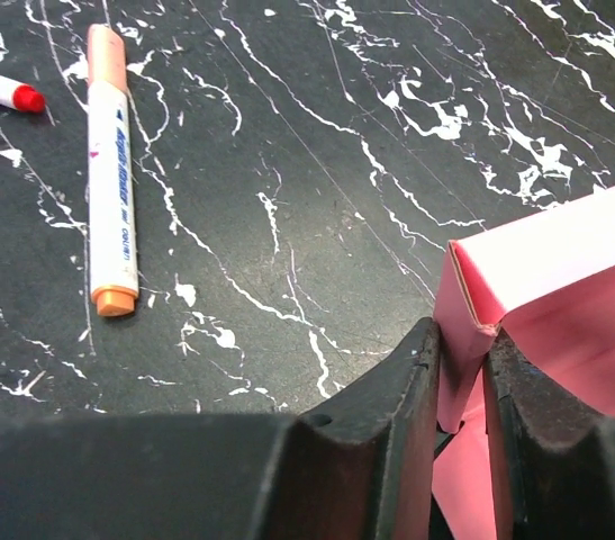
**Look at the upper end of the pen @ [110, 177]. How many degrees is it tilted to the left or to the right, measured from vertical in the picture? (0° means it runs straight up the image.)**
2 deg to the left

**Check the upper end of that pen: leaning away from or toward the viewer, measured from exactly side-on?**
away from the viewer

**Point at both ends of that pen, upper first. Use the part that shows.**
[106, 26] and [114, 316]

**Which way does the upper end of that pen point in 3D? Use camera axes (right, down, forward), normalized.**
[-0.16, -0.89, 0.42]

